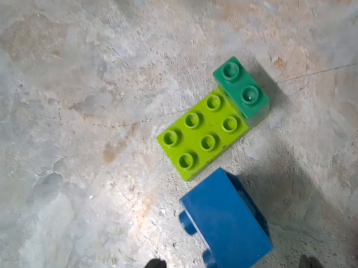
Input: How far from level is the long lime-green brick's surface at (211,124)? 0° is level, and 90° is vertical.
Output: 2°.
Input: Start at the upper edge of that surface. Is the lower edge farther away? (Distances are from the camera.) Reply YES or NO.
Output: NO
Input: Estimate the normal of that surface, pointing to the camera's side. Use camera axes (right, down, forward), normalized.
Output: [-0.27, -0.15, -0.95]
